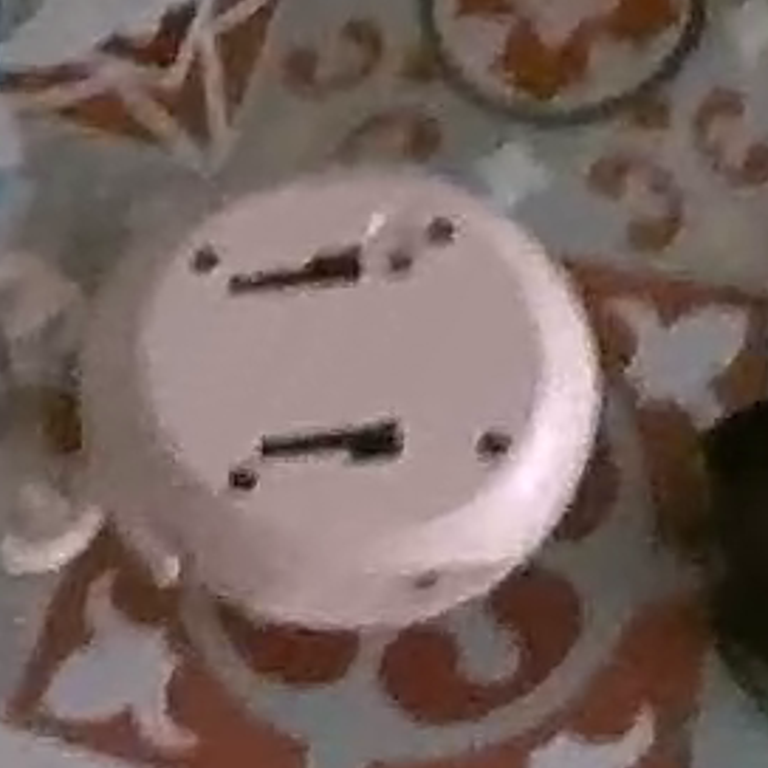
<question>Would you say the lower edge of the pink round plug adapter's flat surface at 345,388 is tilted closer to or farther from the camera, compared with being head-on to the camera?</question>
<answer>Closer to the camera</answer>
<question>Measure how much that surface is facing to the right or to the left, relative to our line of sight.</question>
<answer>To the right by 4°</answer>
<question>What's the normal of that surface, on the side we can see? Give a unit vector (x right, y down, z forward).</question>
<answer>[0.08, -0.31, -0.95]</answer>
